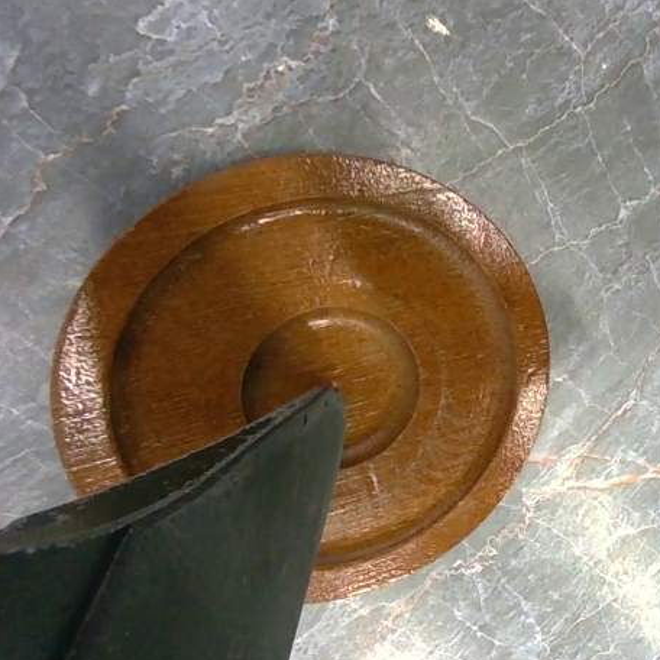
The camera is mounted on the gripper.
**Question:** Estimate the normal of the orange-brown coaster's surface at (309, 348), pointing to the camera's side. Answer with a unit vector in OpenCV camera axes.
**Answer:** x=0.10, y=0.25, z=-0.96

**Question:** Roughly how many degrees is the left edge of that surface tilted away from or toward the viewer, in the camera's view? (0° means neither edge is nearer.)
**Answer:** 4 degrees toward

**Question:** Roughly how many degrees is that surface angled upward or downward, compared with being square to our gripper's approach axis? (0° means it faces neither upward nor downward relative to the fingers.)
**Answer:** 36 degrees up

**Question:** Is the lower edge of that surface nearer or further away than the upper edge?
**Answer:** further away

